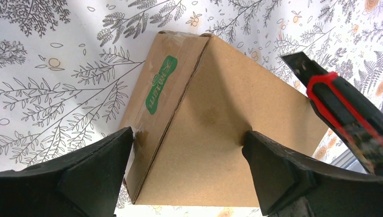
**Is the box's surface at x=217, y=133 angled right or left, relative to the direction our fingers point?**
right

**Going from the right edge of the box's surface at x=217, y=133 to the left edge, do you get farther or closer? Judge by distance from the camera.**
closer

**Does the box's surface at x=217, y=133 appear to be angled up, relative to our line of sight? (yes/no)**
no

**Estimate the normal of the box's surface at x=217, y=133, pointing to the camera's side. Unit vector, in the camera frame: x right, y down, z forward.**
(0.44, 0.29, -0.85)

